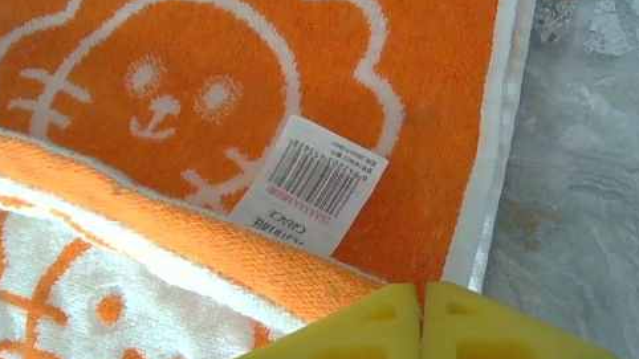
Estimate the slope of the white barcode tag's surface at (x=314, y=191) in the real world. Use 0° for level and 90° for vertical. 3 deg
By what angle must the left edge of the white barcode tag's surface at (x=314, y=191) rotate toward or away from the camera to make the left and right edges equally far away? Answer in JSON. {"turn": "toward", "degrees": 20}
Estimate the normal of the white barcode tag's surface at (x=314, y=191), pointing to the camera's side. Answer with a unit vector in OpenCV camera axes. x=-0.33, y=-0.10, z=-0.94
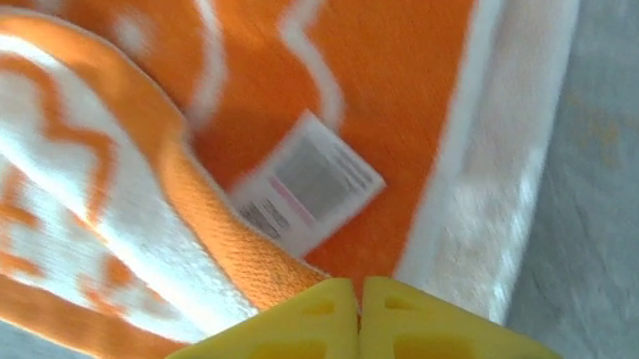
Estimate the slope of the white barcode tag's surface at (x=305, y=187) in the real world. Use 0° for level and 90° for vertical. 2 deg
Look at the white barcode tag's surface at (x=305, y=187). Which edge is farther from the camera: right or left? left
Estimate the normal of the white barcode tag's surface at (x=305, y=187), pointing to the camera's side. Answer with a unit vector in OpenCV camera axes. x=-0.28, y=0.08, z=-0.96
